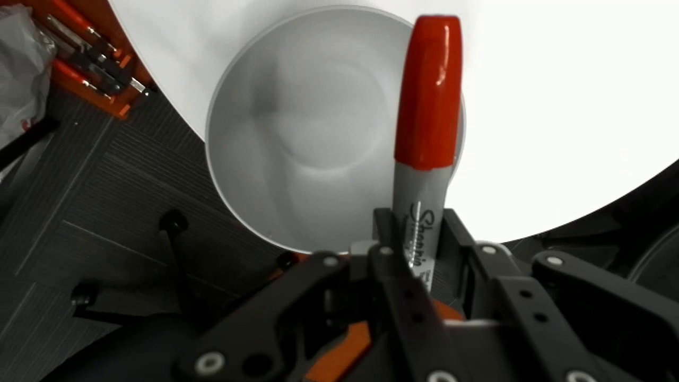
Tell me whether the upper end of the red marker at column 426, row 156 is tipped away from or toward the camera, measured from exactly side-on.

Toward.

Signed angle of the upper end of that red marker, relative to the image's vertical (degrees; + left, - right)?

-5

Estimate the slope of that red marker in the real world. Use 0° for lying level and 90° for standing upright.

10°.

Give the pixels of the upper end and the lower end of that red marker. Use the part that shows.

column 440, row 16 and column 414, row 287

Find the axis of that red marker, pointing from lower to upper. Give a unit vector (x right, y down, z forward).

(0.01, -0.94, -0.34)

